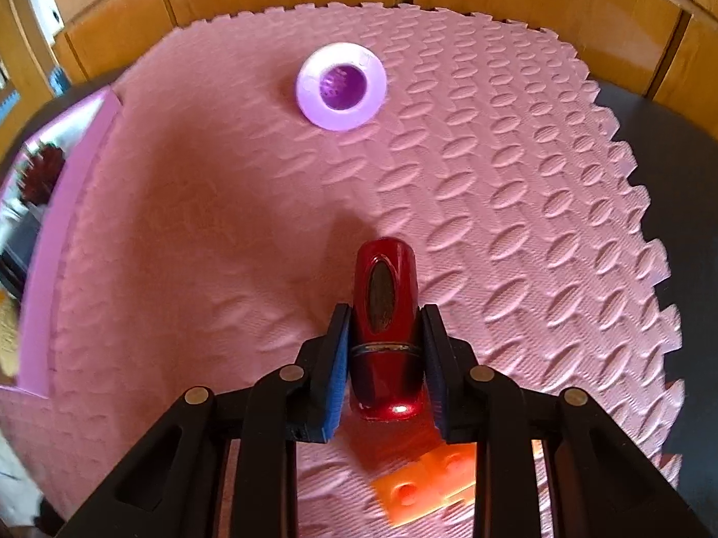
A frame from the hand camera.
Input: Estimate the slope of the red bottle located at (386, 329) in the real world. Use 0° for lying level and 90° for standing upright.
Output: 4 degrees.
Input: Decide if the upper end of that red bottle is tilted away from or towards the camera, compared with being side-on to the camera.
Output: Away from the camera.
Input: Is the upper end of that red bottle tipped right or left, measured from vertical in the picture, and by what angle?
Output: 1 degree left.
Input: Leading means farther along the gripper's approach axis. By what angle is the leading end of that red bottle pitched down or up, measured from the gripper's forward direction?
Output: 40 degrees up.
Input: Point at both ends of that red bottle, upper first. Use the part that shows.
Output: (384, 237) and (387, 420)
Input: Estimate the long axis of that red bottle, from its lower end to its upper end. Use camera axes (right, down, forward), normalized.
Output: (0.03, -0.88, 0.47)
